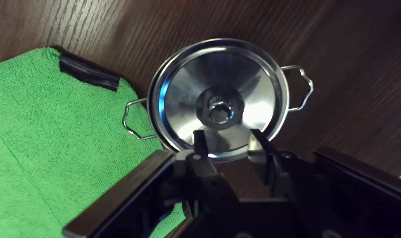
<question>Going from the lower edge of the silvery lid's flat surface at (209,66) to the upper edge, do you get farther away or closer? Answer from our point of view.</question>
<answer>Closer.</answer>
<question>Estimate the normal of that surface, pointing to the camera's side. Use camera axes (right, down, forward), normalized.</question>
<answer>[-0.02, 0.39, -0.92]</answer>
